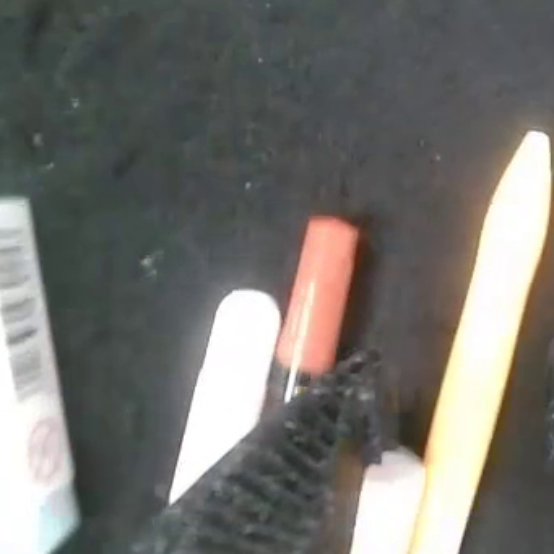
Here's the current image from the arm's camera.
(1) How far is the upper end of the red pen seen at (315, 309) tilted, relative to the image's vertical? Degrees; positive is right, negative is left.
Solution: 14
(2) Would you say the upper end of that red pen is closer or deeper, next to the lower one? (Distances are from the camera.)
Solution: Closer
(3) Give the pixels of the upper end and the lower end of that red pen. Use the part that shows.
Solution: (338, 218) and (291, 402)
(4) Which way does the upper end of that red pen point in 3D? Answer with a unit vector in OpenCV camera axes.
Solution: [0.23, -0.96, -0.15]
